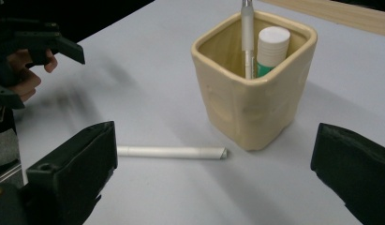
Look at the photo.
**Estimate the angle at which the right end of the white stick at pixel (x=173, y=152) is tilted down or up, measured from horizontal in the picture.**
1 deg down

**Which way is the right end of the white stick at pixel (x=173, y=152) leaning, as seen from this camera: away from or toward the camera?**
toward the camera

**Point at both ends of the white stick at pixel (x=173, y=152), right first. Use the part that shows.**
(x=227, y=153) and (x=117, y=151)

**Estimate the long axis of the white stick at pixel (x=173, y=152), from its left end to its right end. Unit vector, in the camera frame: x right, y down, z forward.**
(0.96, -0.03, -0.28)

